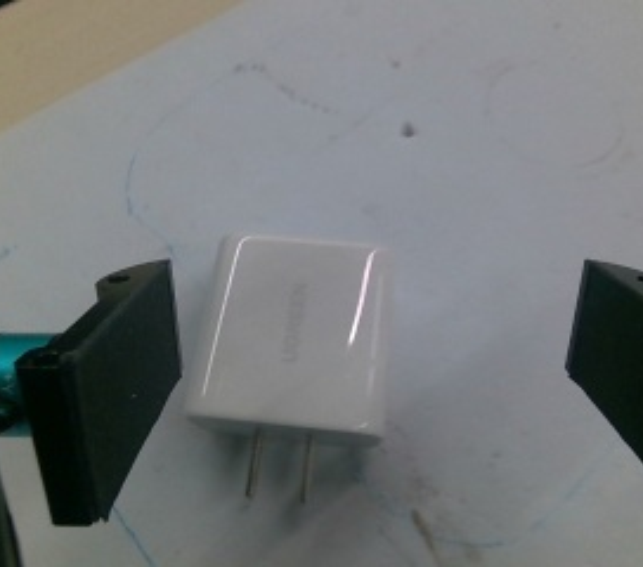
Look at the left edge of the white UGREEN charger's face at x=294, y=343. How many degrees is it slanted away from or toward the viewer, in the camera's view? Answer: 3° away
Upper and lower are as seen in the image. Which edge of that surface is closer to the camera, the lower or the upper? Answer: Lower
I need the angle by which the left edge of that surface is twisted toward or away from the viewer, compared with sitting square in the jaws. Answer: 1° toward
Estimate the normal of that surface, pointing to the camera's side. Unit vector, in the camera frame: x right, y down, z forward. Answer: x=0.01, y=-0.43, z=-0.90
